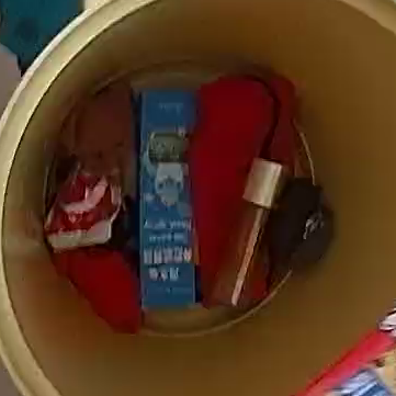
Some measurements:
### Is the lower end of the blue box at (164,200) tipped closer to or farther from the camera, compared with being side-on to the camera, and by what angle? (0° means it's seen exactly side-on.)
Farther from the camera by 6 deg.

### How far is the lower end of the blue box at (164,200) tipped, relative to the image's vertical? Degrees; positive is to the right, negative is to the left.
1

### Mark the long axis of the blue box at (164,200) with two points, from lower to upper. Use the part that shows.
(169,314) and (164,87)

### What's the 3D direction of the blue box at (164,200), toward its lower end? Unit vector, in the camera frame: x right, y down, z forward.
[0.02, 1.00, 0.10]

